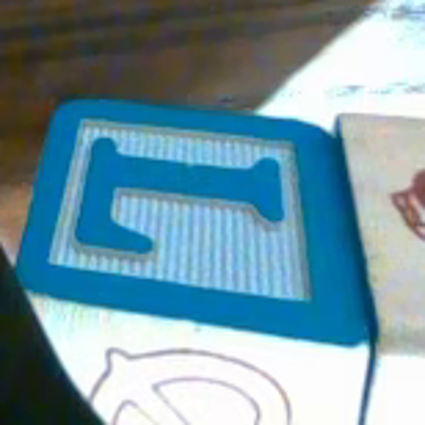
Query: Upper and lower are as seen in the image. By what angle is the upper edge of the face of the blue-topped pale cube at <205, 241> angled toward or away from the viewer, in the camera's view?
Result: 43 degrees away.
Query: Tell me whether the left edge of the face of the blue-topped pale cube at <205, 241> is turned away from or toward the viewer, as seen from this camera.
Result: Toward.
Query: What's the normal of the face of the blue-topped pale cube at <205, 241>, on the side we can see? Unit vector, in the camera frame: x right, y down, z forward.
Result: [0.15, -0.69, -0.71]
